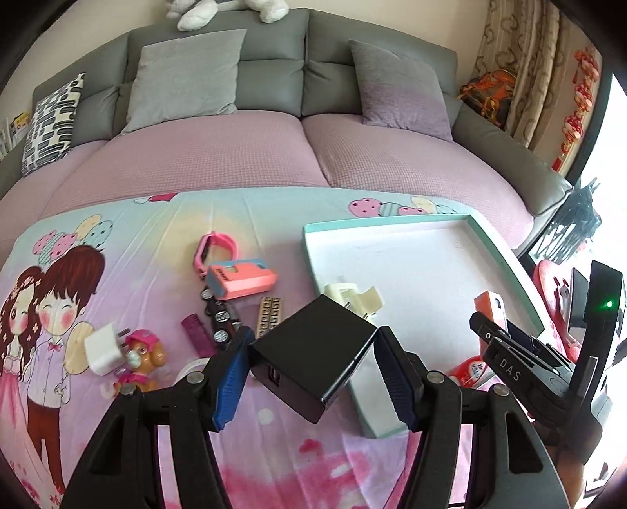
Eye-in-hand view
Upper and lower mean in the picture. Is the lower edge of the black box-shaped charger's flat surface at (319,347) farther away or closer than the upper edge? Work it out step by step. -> Normal (right, down, forward): x=0.14, y=-0.85, z=-0.50
Result: closer
